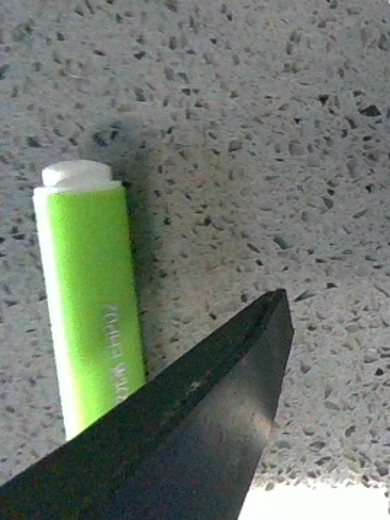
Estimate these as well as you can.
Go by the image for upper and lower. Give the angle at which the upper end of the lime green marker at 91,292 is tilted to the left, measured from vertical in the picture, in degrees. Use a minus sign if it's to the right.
6

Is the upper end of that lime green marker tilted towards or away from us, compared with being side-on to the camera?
towards

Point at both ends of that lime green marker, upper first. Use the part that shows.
78,160 and 104,429

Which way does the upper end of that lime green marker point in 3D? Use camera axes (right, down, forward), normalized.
(-0.09, -0.98, -0.17)

